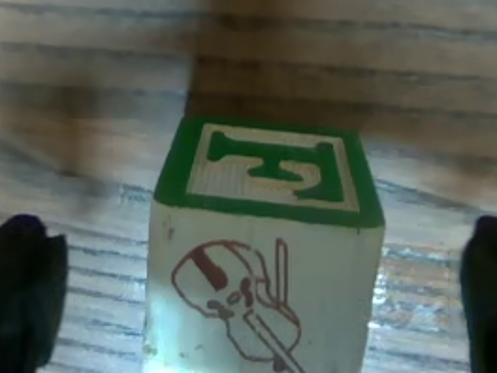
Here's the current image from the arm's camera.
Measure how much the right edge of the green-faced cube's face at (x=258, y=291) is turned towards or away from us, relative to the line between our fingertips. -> Towards us by 3°
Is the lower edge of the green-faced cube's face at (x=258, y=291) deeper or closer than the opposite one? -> Deeper
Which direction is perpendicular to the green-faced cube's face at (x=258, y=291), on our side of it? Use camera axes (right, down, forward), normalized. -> (-0.04, 0.40, -0.92)
